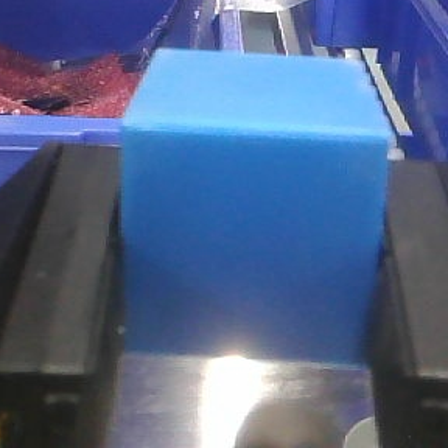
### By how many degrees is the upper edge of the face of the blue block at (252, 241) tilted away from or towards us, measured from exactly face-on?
towards us by 44 degrees

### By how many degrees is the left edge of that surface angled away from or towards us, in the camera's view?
away from us by 2 degrees

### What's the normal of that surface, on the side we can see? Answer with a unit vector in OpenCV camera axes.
(-0.05, 0.67, -0.74)

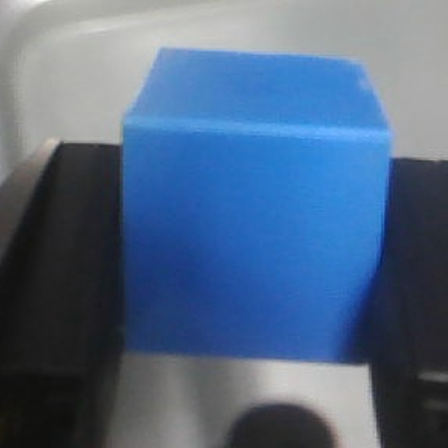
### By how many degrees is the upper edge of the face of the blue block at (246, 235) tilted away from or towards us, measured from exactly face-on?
towards us by 35 degrees

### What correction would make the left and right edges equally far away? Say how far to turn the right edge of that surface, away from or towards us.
turn it away from us by 3 degrees

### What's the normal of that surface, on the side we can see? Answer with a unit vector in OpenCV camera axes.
(-0.07, 0.56, -0.82)

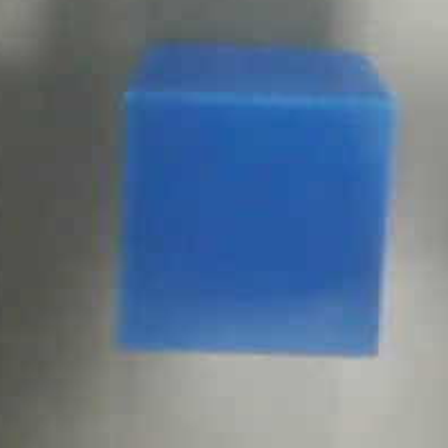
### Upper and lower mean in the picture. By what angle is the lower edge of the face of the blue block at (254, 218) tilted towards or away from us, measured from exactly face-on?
away from us by 17 degrees

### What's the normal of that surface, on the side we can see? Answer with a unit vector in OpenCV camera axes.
(0.00, 0.29, -0.96)

